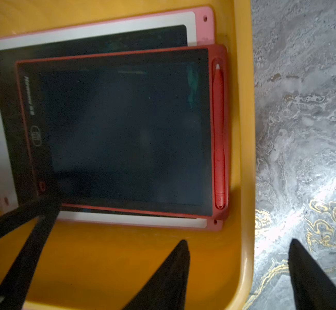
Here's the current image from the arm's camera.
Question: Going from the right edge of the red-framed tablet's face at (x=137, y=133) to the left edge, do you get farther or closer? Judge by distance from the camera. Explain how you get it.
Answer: Normal (right, down, forward): x=-0.51, y=0.16, z=-0.84
Result: farther

